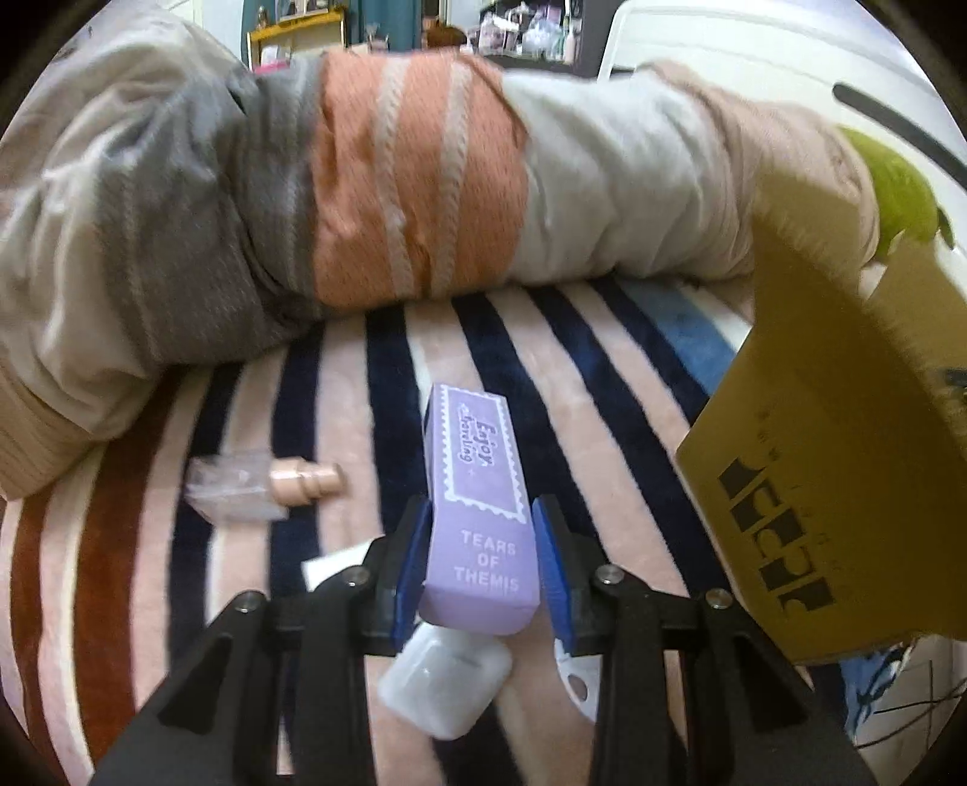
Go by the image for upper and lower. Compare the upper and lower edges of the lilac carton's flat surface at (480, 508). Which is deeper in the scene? Upper.
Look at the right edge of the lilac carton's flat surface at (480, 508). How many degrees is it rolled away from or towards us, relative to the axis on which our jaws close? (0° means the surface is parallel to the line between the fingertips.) 14° away.
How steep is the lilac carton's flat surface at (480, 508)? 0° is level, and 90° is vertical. 20°.
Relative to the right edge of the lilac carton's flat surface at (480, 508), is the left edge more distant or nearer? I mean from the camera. Nearer.
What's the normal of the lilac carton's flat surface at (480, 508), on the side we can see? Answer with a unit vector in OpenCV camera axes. (0.26, -0.82, -0.51)
